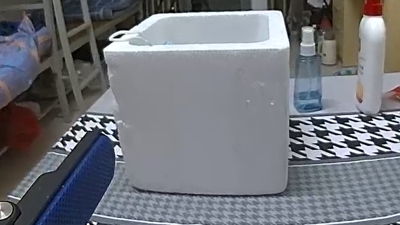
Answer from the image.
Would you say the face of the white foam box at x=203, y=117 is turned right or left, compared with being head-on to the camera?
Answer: Left
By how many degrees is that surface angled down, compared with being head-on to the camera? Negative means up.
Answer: 27
